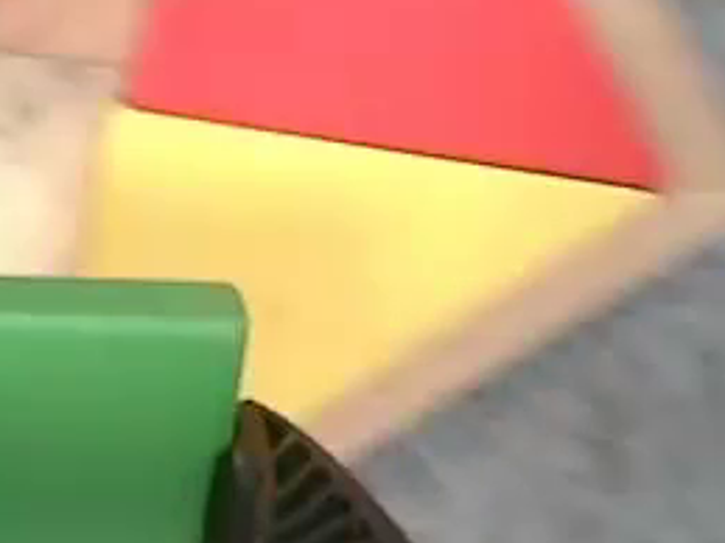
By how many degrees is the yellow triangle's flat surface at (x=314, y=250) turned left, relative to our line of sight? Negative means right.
-16

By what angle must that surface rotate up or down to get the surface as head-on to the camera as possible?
turn it 21° up

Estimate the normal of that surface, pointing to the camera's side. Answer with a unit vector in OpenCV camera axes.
(0.29, 0.37, -0.88)

